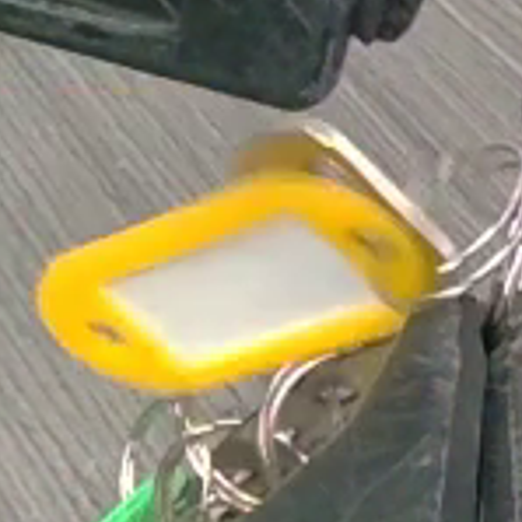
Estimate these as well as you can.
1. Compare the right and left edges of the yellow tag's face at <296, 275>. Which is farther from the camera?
Left.
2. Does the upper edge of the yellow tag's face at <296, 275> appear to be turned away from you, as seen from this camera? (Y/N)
Y
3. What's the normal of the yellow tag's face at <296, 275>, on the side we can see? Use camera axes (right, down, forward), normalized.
x=-0.16, y=-0.27, z=-0.95
